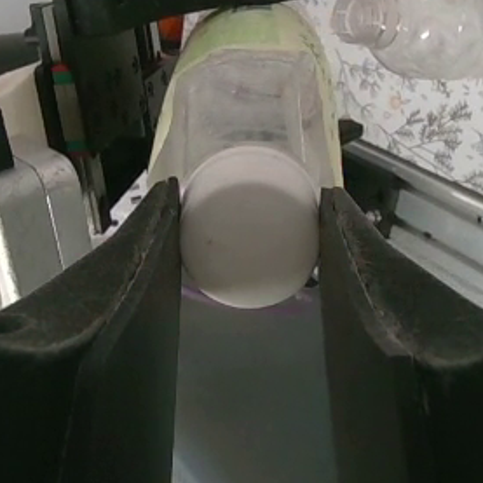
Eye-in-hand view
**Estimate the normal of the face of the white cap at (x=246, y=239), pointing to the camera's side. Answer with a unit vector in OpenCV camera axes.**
[0.06, 0.36, -0.93]

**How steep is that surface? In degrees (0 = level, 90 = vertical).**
58°

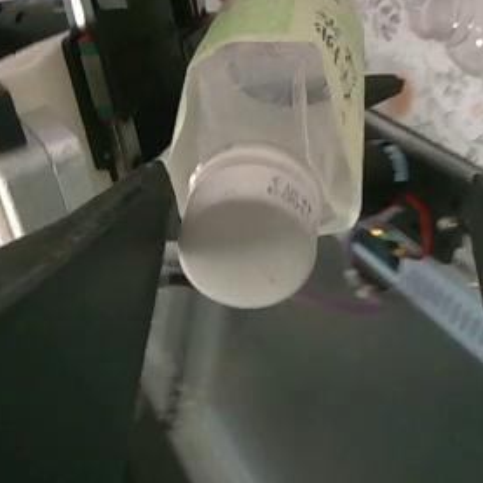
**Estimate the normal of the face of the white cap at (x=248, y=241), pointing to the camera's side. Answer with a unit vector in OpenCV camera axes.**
[-0.09, 0.48, -0.87]

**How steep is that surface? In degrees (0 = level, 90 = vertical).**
61°

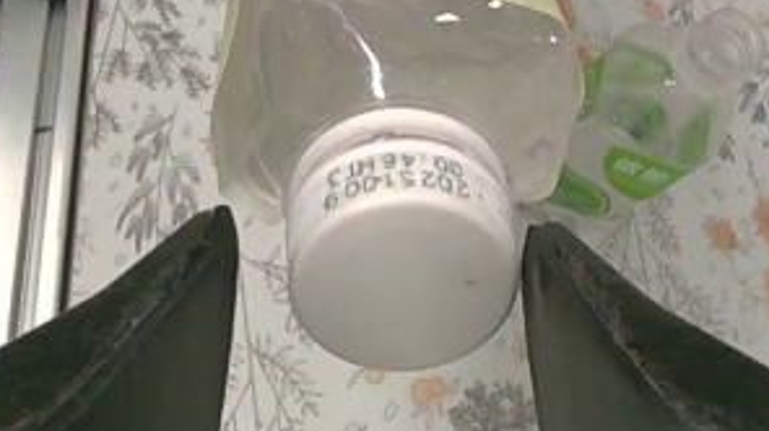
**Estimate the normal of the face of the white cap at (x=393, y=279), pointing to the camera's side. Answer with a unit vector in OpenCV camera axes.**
[0.02, 0.63, -0.77]

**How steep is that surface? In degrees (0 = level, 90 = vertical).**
59°

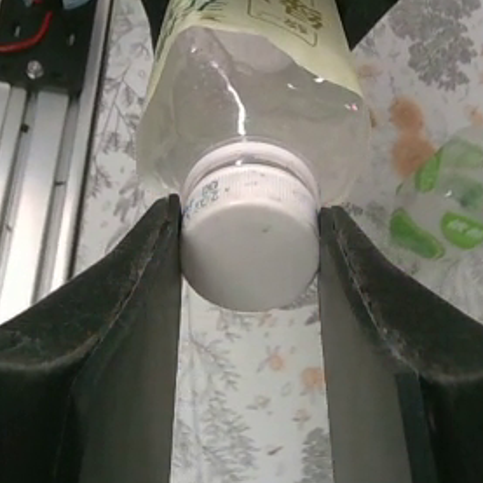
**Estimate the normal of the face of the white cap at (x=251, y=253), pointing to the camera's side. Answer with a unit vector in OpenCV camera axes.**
[-0.02, 0.59, -0.81]

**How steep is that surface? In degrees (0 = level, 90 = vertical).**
55°

